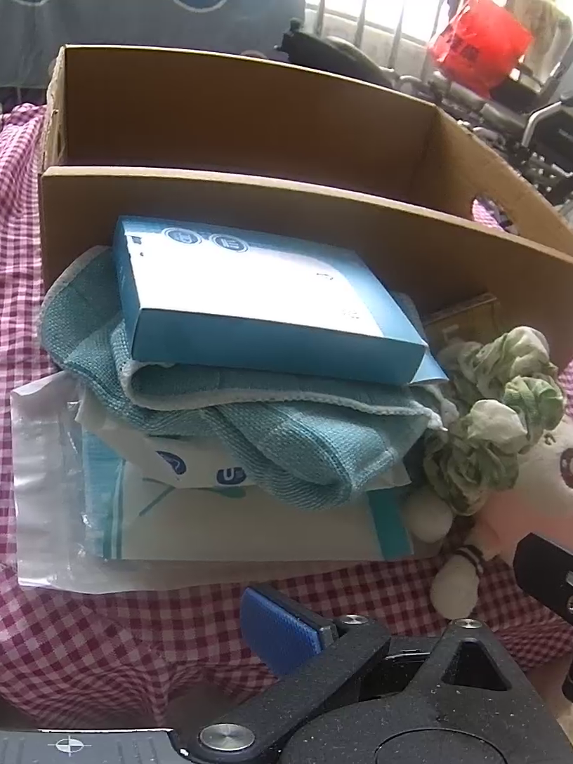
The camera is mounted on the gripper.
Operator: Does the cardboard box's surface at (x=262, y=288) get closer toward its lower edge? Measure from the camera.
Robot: yes
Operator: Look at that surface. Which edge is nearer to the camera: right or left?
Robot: the left edge
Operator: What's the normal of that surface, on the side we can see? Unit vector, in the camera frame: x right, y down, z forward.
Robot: [0.35, -0.73, -0.59]
